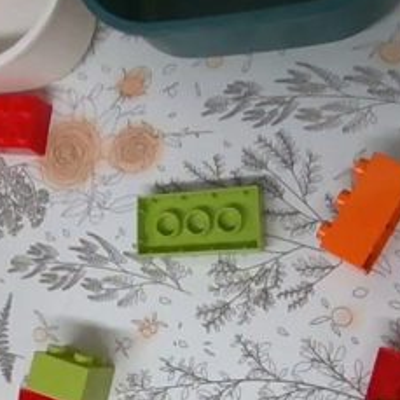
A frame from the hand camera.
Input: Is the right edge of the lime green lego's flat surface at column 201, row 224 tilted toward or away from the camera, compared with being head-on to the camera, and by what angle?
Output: 17° toward the camera
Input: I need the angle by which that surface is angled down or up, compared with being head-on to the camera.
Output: 8° up
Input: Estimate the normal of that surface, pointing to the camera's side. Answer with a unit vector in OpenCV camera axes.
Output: [-0.29, -0.16, -0.94]
